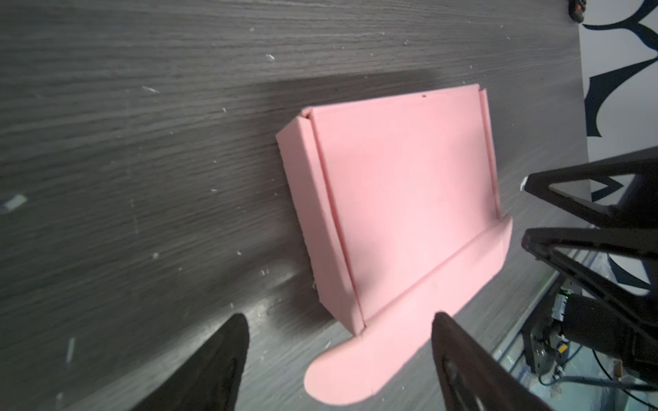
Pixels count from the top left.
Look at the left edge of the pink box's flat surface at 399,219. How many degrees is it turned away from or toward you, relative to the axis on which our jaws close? Toward me by 30°
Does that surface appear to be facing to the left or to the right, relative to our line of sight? To the right
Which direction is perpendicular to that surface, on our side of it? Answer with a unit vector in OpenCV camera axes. (0.48, 0.04, -0.87)
